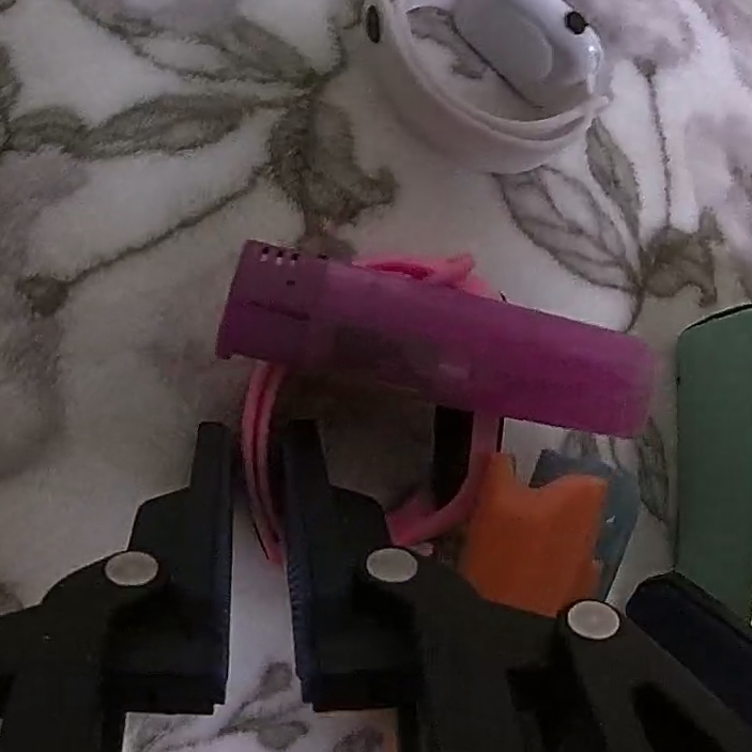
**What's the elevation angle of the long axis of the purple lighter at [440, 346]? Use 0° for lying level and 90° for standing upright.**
7°

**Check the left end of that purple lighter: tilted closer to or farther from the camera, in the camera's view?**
closer

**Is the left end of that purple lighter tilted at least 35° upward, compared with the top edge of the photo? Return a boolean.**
false

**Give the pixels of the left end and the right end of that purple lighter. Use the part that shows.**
[227, 295] and [651, 395]

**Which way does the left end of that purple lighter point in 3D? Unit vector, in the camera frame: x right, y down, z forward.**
(-0.95, -0.22, -0.20)

